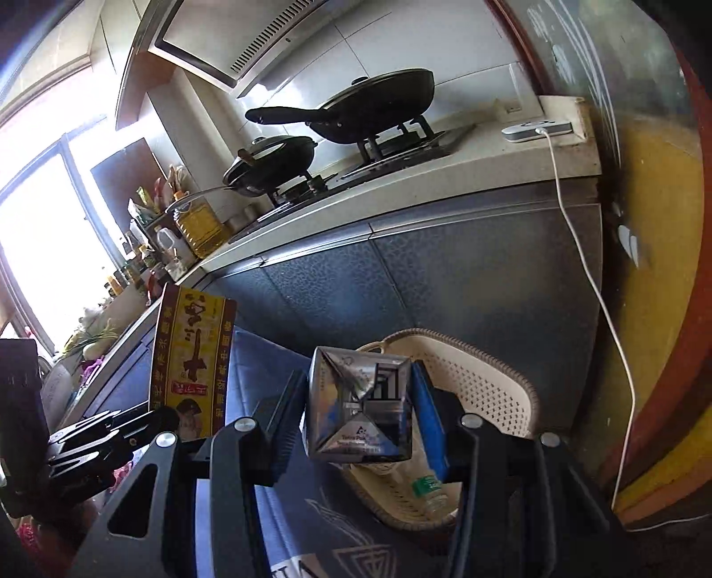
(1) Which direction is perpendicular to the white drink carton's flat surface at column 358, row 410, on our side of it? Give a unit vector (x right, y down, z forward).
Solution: (0.12, -0.49, -0.86)
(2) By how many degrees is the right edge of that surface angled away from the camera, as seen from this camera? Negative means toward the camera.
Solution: 7
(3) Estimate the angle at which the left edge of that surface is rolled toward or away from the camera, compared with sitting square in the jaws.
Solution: 7 deg toward
